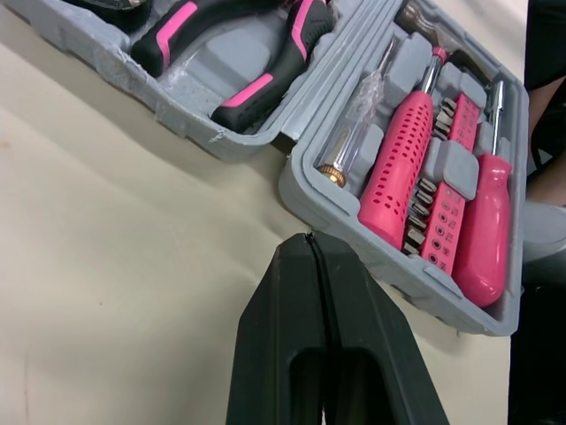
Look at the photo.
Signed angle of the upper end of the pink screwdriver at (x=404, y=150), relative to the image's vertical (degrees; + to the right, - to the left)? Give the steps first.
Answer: Ends: upper (x=438, y=47); lower (x=373, y=240)
Result: 19
